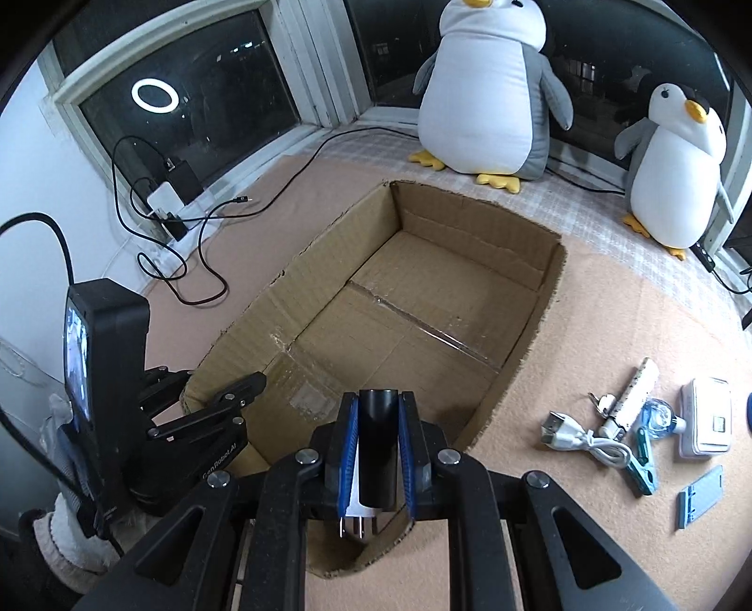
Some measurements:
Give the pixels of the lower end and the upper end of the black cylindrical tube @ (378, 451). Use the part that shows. (378, 512) and (378, 389)
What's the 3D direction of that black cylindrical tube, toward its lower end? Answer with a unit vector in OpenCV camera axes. (0.00, 0.98, -0.22)
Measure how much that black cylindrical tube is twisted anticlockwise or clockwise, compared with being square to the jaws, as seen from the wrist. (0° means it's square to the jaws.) 0°
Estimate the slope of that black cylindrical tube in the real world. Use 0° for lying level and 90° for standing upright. 21°
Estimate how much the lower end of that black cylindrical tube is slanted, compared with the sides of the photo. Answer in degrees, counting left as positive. 0
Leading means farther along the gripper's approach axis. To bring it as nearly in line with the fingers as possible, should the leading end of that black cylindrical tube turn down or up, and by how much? turn it 67° down
